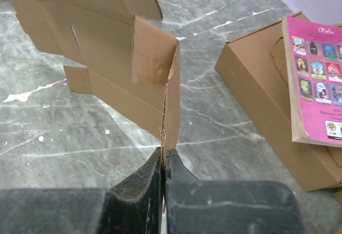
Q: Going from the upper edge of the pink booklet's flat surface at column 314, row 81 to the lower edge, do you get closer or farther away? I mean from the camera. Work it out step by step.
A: Normal (right, down, forward): x=0.13, y=-0.41, z=-0.90
Result: closer
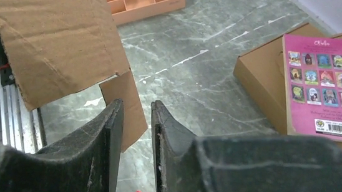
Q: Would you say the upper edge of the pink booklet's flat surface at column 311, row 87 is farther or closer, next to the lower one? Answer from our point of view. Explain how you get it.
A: Normal (right, down, forward): x=-0.05, y=-0.45, z=-0.89
Result: farther
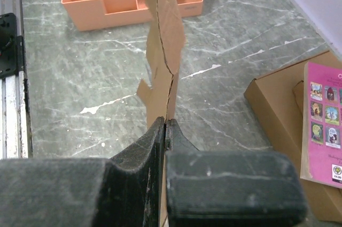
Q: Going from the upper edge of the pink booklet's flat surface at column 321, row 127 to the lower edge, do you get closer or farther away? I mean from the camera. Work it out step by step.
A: Normal (right, down, forward): x=0.02, y=-0.33, z=-0.94
Result: closer
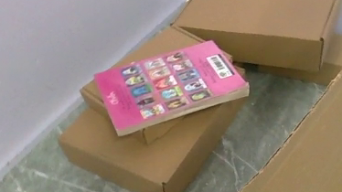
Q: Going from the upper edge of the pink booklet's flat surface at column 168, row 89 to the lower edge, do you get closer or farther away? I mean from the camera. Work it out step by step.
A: Normal (right, down, forward): x=-0.09, y=-0.73, z=-0.68
Result: closer
